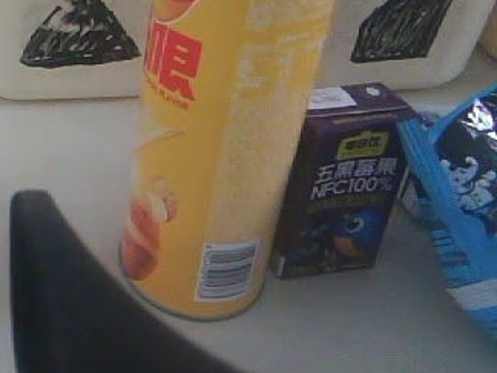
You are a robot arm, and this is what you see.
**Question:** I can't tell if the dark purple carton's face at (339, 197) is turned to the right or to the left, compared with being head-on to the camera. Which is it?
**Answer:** Right.

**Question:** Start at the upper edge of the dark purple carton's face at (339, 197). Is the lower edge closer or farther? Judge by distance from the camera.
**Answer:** Farther.

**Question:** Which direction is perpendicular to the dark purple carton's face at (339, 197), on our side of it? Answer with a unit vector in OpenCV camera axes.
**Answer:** x=0.40, y=0.66, z=-0.64

